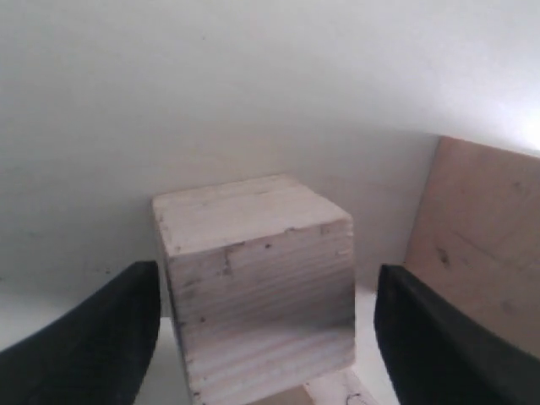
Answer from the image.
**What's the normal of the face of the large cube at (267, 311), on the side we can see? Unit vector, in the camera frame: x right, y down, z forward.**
x=0.35, y=0.29, z=-0.89

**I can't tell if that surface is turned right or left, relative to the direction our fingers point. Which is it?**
Right.

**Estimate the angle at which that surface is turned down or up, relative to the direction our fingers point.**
Up by 5 deg.

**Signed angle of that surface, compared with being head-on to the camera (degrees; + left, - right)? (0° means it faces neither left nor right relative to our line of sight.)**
-23

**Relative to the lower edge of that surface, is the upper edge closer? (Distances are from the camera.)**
Yes.

